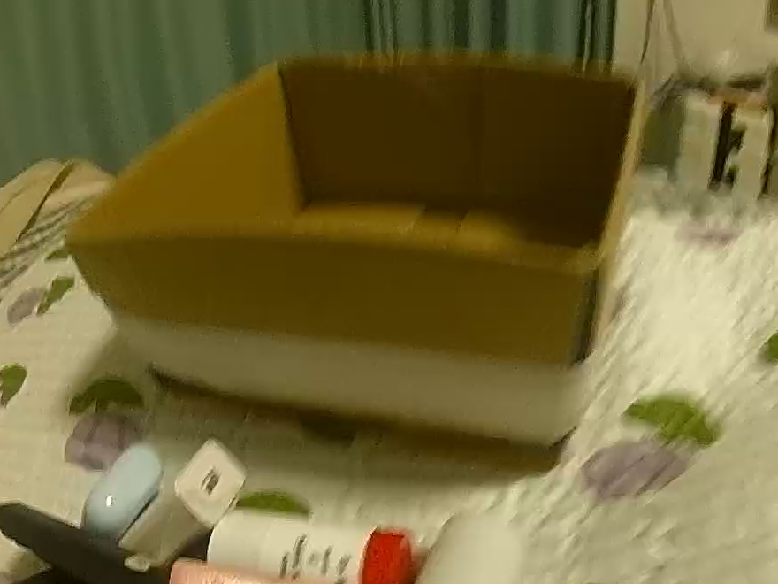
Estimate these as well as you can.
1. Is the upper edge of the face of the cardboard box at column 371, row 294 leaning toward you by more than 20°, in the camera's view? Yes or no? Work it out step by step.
Normal (right, down, forward): [-0.36, 0.59, -0.72]
Result: Yes.
